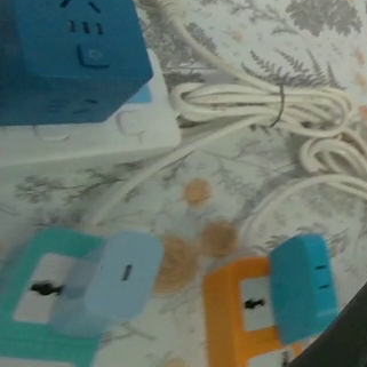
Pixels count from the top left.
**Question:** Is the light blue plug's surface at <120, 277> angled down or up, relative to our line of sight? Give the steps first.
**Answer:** Normal (right, down, forward): x=0.45, y=-0.30, z=-0.84
Result: up

